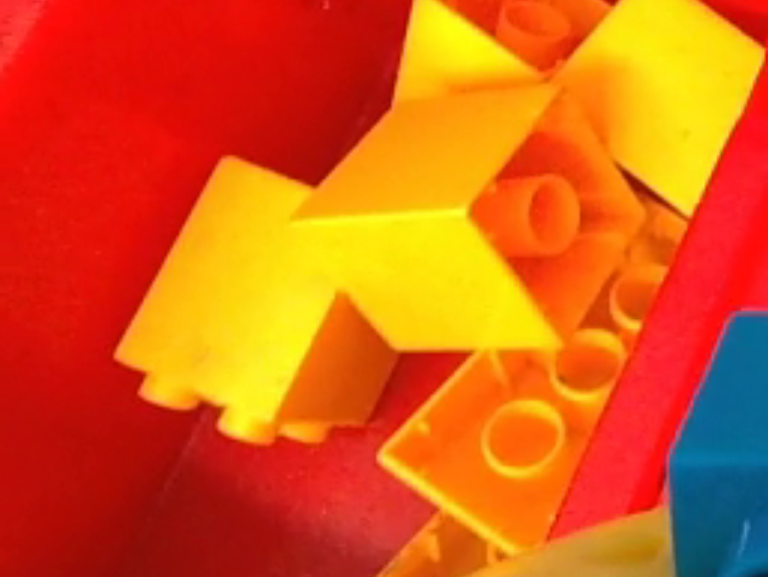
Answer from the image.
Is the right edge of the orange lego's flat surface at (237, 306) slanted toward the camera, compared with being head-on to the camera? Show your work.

Normal (right, down, forward): x=-0.46, y=-0.11, z=-0.88
Result: Yes

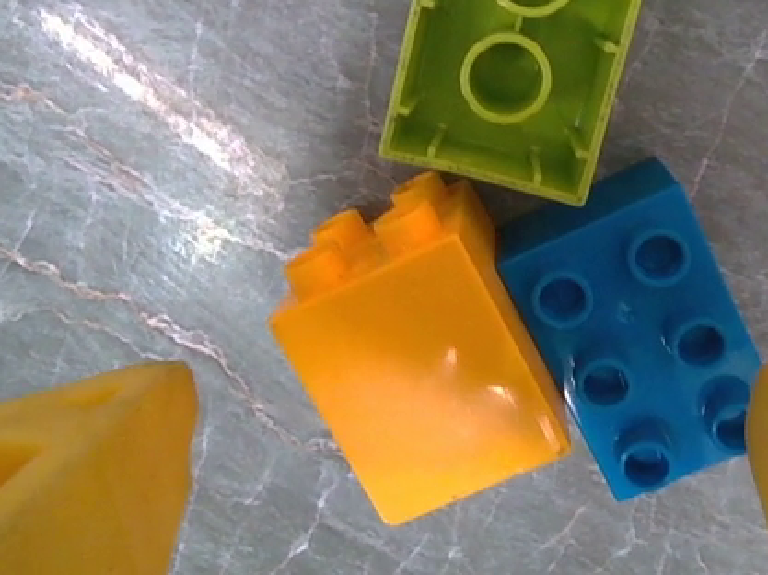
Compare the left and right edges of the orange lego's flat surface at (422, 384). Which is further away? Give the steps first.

Normal (right, down, forward): x=-0.18, y=0.36, z=-0.91
Result: Left

